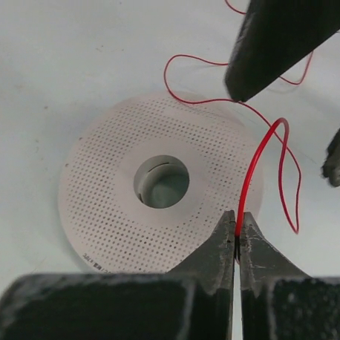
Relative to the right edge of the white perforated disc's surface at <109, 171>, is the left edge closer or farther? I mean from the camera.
farther
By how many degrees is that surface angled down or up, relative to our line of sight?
up by 20°
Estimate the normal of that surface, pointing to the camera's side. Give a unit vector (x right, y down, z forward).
x=-0.21, y=-0.33, z=-0.92
